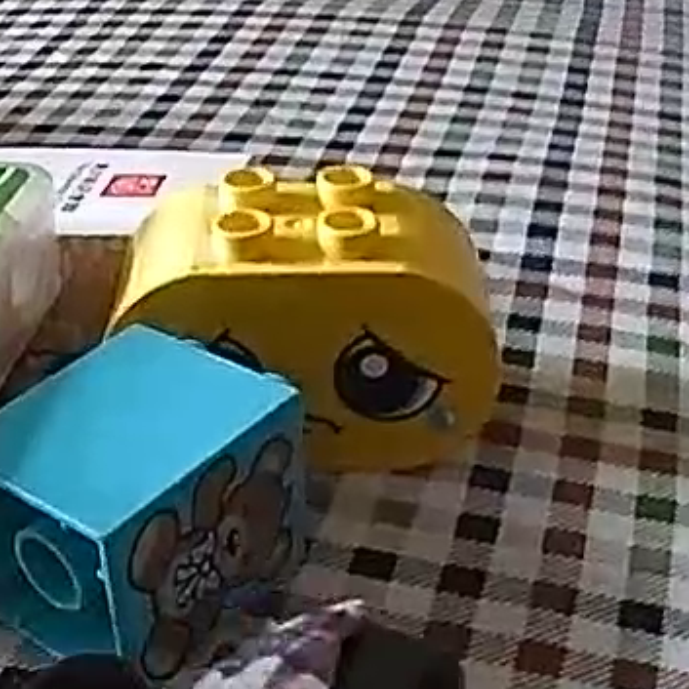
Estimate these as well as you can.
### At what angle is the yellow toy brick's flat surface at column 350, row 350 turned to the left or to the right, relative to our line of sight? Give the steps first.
Normal (right, down, forward): [0.04, 0.52, -0.86]
Result: right by 3°

